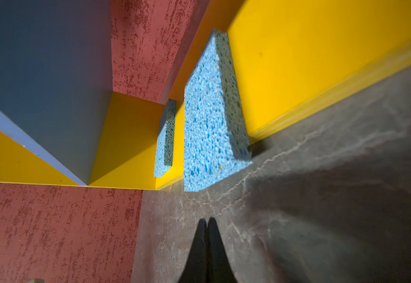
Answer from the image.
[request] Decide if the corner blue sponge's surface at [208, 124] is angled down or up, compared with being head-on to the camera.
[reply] up
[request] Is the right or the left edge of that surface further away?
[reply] left
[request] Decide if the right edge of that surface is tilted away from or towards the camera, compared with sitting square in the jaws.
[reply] towards
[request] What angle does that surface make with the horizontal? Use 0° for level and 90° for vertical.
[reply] 1 degree
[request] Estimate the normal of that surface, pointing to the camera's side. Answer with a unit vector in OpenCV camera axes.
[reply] (-0.89, -0.15, -0.43)
